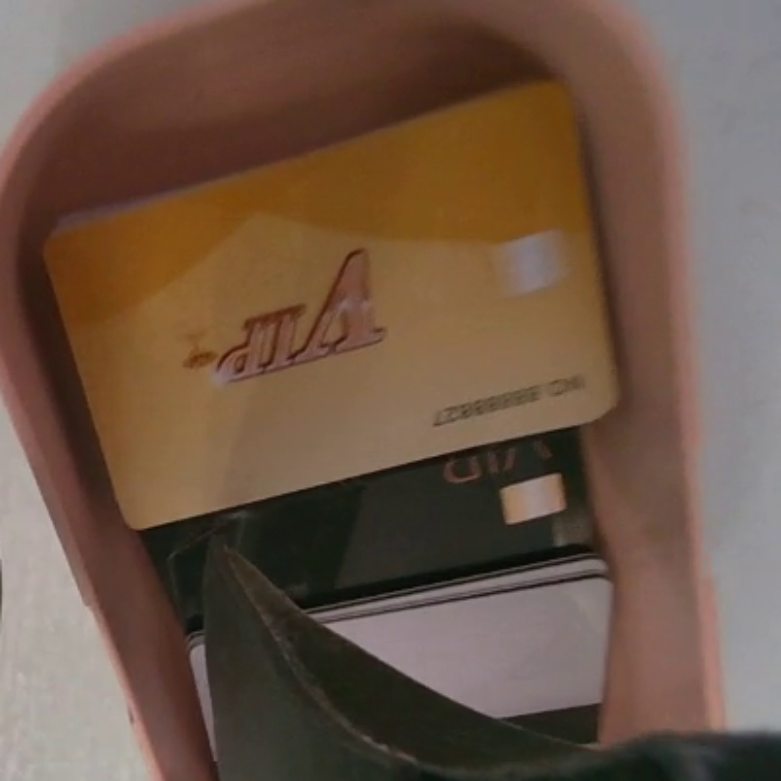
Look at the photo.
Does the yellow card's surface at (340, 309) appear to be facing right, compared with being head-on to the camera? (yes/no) Yes.
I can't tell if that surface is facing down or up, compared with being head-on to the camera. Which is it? Down.
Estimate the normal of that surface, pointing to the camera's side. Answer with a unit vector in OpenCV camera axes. [0.24, 0.23, -0.94]
